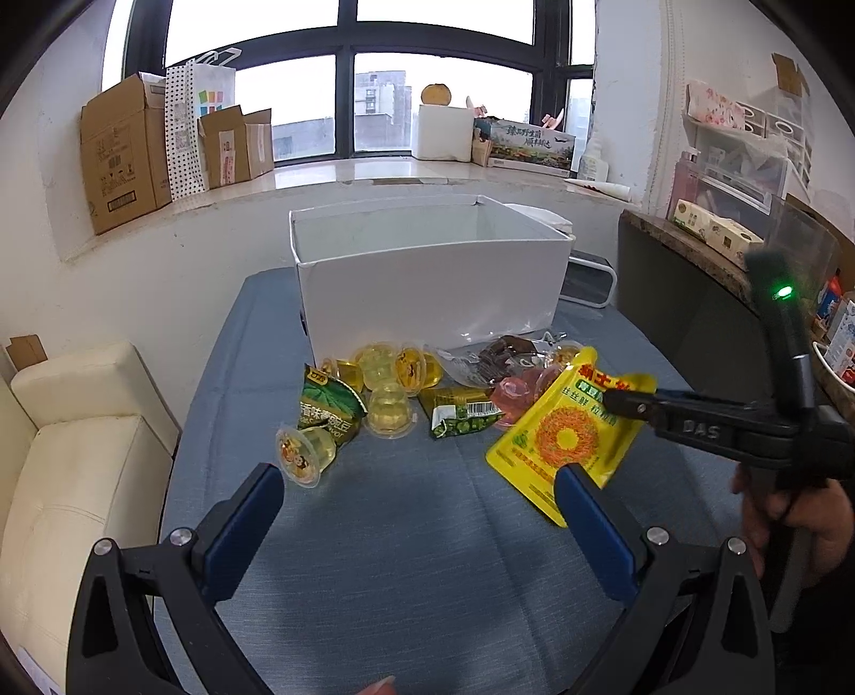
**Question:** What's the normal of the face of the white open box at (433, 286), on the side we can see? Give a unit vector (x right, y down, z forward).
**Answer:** (0.39, 0.58, -0.72)

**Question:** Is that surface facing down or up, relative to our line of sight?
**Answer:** Down

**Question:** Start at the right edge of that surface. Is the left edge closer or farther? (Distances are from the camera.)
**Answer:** Closer

